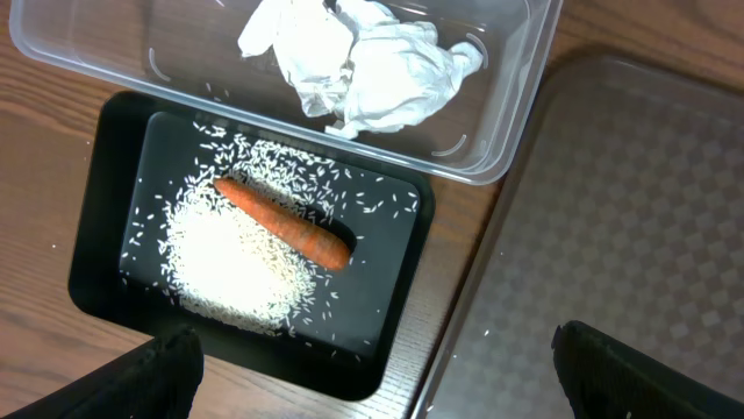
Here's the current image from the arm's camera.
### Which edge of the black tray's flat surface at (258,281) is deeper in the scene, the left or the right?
the left edge

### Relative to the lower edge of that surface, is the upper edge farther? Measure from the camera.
no

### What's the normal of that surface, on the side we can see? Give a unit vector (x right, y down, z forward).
[-0.10, 0.08, -0.99]

